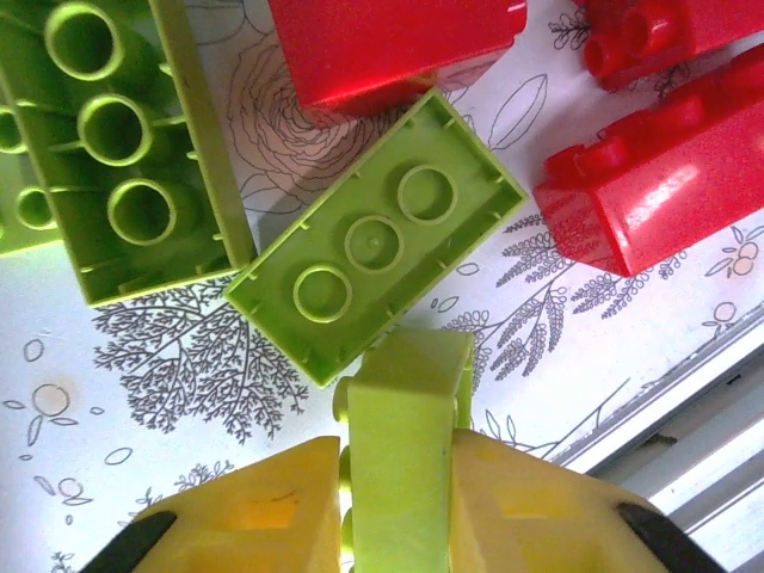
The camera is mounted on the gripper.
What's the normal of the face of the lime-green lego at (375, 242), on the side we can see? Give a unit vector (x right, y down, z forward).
[0.03, 0.15, -0.99]
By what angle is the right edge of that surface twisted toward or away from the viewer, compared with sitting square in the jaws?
3° away.
